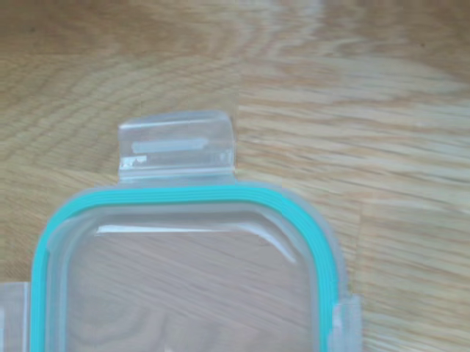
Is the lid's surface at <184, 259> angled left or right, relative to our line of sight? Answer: left
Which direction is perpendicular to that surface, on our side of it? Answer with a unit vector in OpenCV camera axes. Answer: [-0.33, -0.09, -0.94]
